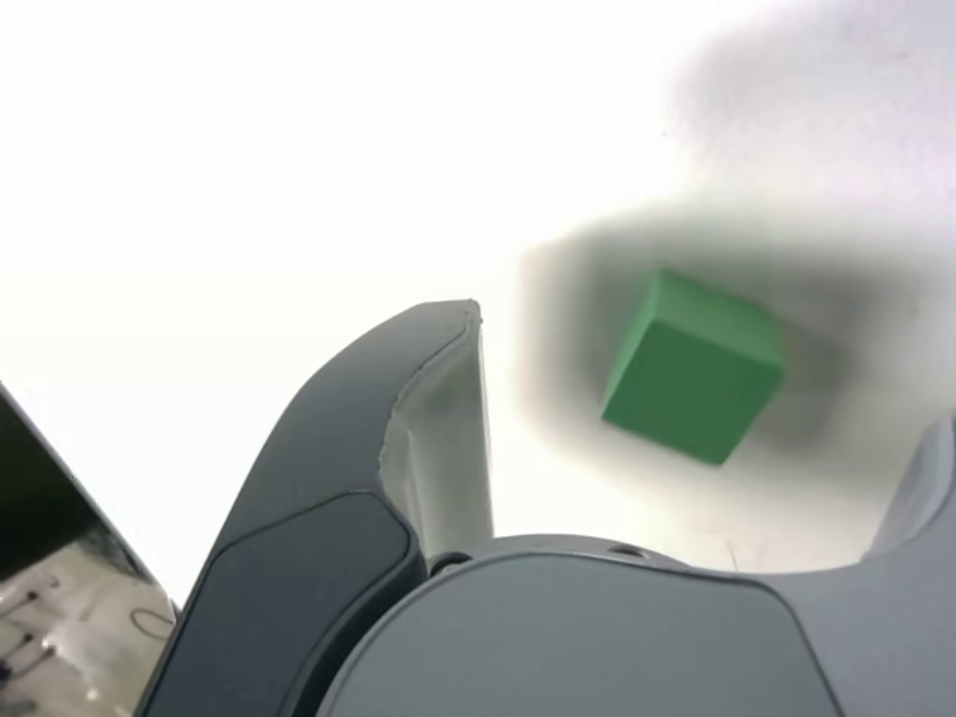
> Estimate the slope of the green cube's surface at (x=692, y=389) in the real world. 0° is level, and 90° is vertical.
1 degree
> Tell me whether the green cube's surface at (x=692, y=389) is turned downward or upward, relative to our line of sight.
down
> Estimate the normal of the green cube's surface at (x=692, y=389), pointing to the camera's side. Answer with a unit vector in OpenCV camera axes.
(-0.30, 0.48, -0.83)
